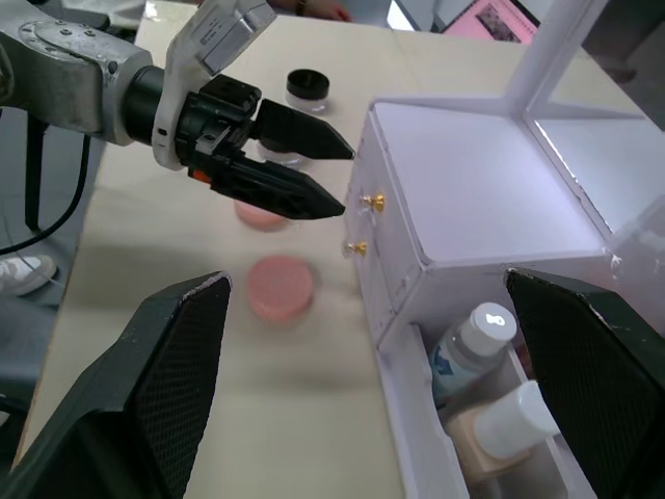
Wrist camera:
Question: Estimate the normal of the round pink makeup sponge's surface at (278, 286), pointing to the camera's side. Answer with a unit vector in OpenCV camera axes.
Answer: [0.16, -0.62, -0.77]

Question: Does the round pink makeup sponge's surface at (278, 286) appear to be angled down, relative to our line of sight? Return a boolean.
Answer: false

